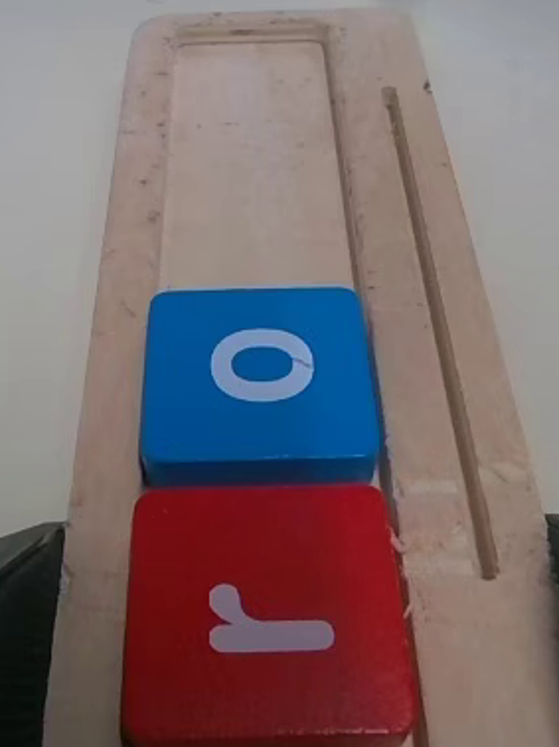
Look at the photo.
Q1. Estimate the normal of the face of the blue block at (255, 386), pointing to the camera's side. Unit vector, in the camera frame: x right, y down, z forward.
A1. [0.06, -0.70, -0.71]

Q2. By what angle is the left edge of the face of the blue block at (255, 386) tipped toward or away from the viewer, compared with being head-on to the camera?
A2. 3 deg toward the viewer

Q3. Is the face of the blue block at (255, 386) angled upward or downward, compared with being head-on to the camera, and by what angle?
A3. 44 deg upward

